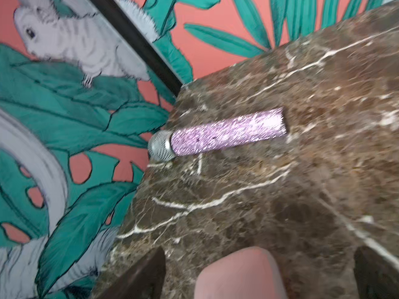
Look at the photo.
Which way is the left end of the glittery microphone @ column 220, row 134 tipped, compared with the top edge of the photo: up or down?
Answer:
down
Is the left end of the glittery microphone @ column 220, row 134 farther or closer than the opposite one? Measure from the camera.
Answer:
farther
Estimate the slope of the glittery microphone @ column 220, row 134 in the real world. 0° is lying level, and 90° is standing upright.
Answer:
2 deg
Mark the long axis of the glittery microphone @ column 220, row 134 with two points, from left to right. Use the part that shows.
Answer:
column 148, row 151 and column 285, row 120
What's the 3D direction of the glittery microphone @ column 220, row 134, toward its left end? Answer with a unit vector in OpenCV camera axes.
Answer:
(-0.79, 0.16, 0.59)
